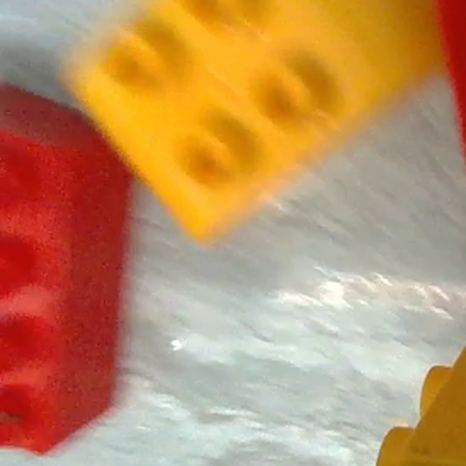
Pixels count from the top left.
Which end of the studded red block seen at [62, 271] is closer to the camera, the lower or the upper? upper
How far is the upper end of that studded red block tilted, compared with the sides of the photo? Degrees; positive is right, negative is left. 1
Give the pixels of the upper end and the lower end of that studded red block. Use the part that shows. [65, 94] and [58, 449]
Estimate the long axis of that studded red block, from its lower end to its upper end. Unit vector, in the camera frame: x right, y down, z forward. [0.11, -0.90, -0.43]
